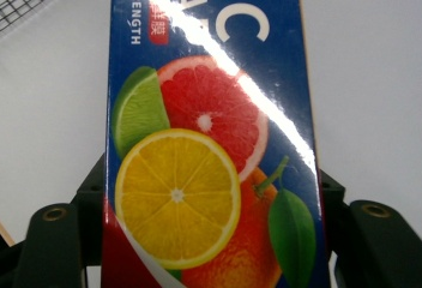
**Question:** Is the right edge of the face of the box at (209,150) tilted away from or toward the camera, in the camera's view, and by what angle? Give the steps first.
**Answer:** Normal (right, down, forward): (0.10, -0.17, -0.98)
Result: 6 degrees away

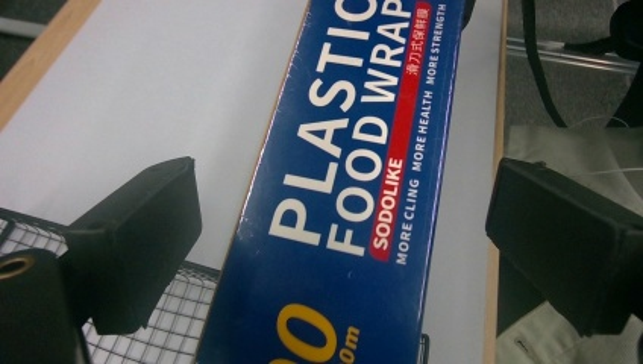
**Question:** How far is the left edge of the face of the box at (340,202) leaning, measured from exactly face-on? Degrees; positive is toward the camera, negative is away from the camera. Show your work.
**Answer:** Normal (right, down, forward): (-0.10, -0.31, -0.94)
Result: -3

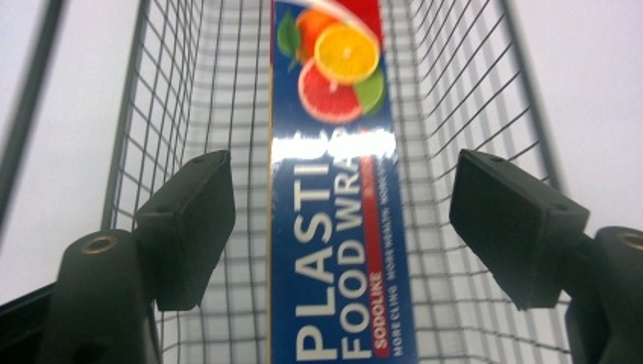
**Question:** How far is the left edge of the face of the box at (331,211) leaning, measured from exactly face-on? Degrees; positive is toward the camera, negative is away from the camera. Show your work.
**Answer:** Normal (right, down, forward): (0.02, -0.32, -0.95)
Result: 3

